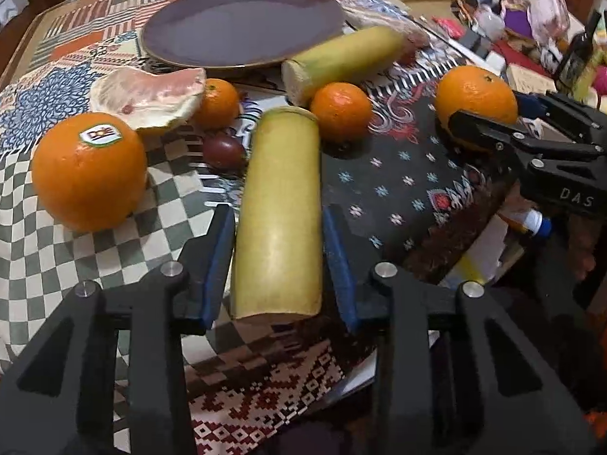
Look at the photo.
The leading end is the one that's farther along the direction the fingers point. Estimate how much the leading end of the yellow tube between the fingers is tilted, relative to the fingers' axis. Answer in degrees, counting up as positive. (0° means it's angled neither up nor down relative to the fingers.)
28
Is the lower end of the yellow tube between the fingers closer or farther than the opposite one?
closer
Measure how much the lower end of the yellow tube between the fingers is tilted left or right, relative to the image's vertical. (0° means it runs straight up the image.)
3 deg left
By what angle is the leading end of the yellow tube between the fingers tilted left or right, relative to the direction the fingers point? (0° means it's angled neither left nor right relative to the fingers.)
3 deg right
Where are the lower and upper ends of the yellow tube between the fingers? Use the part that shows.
(275, 324) and (285, 106)
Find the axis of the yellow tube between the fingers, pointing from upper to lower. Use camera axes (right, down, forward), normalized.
[0.01, 0.87, -0.50]
